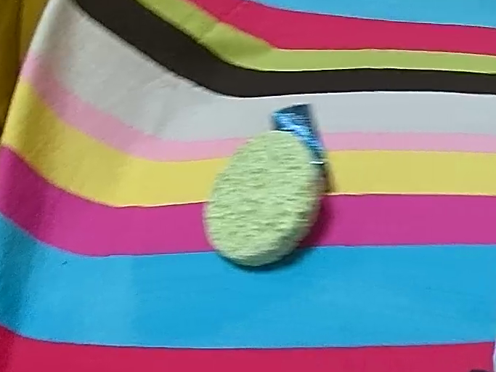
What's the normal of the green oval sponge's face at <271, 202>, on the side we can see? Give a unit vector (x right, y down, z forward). (-0.52, -0.43, -0.74)
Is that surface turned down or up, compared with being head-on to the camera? Up.
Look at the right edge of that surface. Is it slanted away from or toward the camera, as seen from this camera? Toward.
